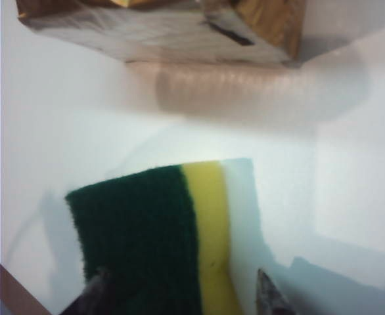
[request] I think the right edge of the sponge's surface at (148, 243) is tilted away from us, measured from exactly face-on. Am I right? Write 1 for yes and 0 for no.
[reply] 0
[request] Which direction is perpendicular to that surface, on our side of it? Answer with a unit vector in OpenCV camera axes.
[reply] x=-0.60, y=0.04, z=-0.80
